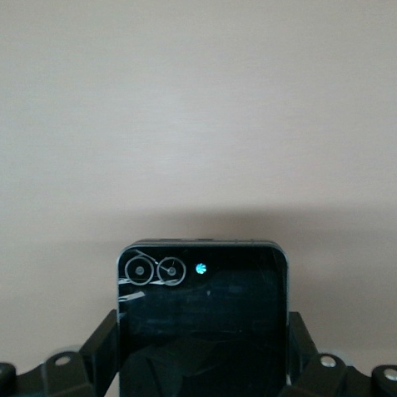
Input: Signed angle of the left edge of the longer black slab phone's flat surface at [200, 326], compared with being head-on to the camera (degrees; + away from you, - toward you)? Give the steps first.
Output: Normal (right, down, forward): x=-0.07, y=-0.02, z=-1.00
Result: 4
